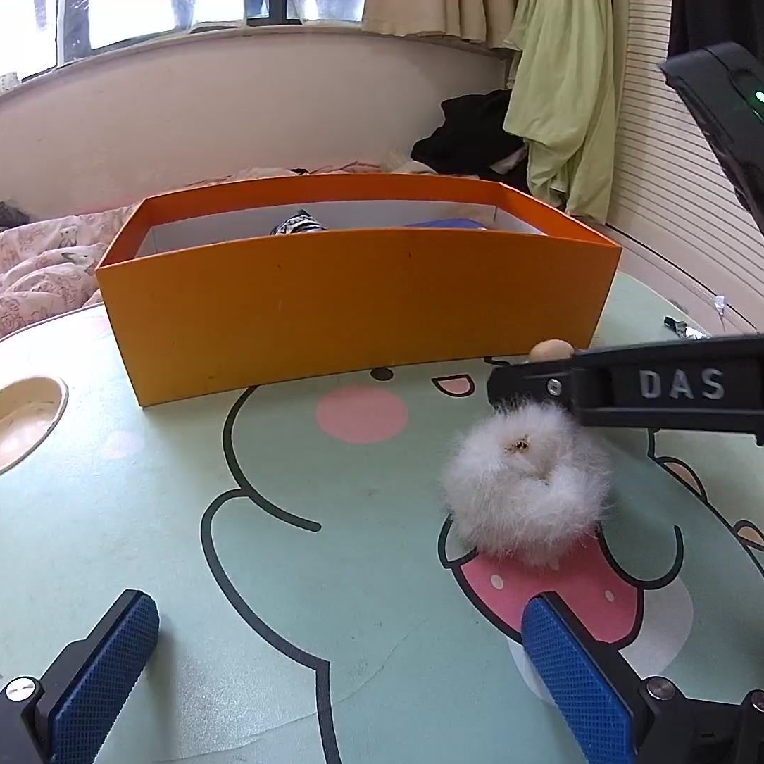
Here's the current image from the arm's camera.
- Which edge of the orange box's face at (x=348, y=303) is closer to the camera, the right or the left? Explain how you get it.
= Normal (right, down, forward): [0.31, 0.63, -0.71]
Result: Left.
